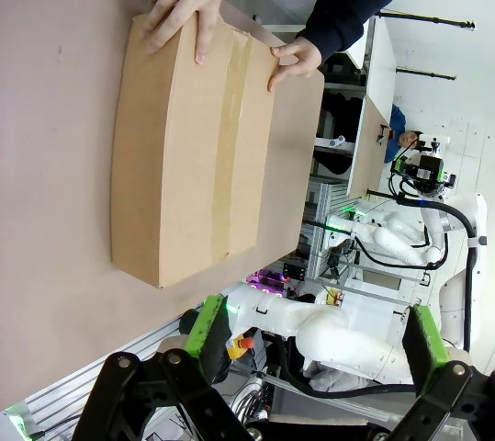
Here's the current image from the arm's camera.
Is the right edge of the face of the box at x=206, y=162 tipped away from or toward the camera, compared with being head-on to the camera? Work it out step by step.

Normal (right, down, forward): x=0.85, y=0.21, z=-0.49
Result: away

